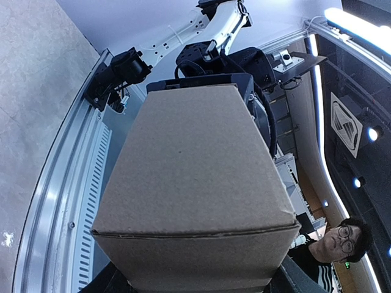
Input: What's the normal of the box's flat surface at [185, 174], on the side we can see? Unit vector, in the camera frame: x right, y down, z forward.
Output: (-0.06, -0.80, -0.60)
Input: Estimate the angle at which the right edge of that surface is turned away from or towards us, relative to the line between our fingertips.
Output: 2 deg towards us
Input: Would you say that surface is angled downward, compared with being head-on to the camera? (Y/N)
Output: N
